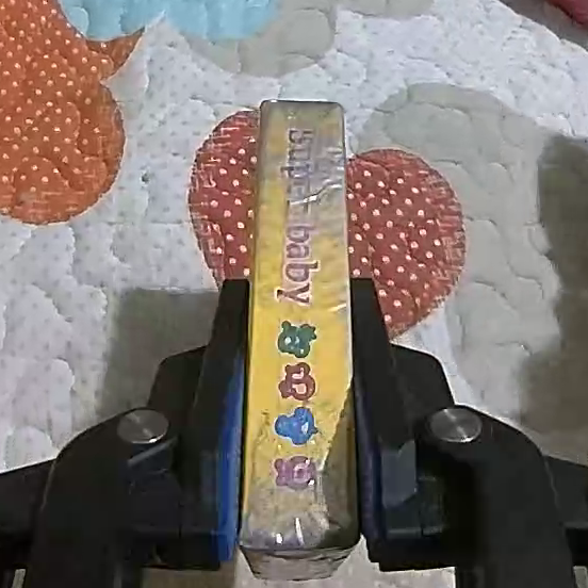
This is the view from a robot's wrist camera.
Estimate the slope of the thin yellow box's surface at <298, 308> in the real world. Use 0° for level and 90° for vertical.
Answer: 10 degrees
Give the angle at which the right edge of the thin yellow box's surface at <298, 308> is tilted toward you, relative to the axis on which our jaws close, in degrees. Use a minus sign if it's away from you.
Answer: 0
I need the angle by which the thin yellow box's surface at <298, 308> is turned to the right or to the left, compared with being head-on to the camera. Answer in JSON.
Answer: {"direction": "right", "degrees": 1}
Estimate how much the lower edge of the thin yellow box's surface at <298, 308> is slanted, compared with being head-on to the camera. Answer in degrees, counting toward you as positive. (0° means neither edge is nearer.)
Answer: 25
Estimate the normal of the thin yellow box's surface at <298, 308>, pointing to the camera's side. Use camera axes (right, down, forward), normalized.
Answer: x=0.01, y=-0.44, z=-0.90
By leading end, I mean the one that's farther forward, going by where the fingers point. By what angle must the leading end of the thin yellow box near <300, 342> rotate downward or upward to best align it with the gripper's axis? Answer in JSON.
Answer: {"turn": "down", "degrees": 34}
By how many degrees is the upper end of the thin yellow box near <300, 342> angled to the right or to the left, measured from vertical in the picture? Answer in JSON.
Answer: {"direction": "right", "degrees": 1}
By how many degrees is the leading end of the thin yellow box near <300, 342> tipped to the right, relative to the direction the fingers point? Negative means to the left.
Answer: 1
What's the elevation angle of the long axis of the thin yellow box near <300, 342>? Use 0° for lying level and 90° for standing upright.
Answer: 8 degrees
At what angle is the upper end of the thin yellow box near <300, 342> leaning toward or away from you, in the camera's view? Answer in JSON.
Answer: {"direction": "away", "degrees": 26}
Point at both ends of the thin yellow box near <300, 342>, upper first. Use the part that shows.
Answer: <302, 102> and <297, 579>
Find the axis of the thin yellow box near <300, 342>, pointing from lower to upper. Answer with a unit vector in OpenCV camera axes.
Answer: x=0.01, y=-0.89, z=0.45
